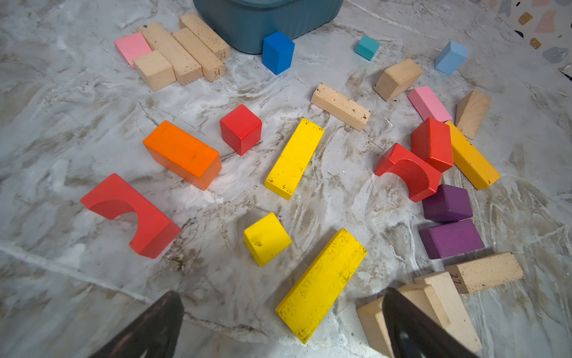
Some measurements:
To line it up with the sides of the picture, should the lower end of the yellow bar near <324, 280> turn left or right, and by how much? Turn it right by 36 degrees.
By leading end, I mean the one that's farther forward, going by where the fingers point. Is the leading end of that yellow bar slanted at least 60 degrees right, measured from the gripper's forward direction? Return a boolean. False
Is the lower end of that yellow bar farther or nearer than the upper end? Nearer.
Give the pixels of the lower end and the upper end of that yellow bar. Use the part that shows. <289, 328> and <356, 237>
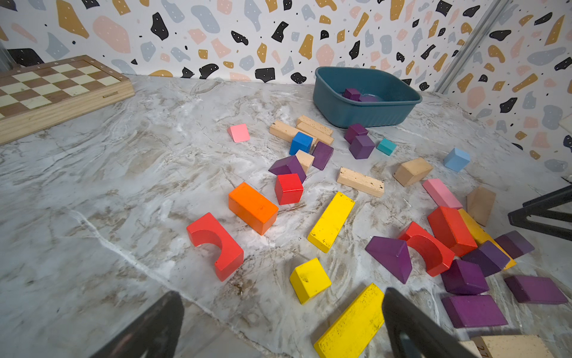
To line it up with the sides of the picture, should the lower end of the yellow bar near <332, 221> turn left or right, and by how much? Turn it right by 29 degrees.
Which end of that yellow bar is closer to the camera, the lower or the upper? Lower.
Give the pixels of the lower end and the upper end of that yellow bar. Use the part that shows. <317, 247> and <346, 195>
